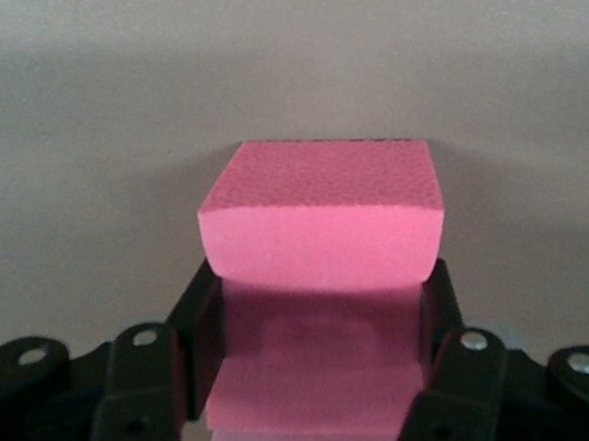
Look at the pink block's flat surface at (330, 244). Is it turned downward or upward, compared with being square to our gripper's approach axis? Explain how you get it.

Normal (right, down, forward): [-0.10, 0.48, -0.87]
Fingers: [0.11, -0.31, 0.94]
Result: Down

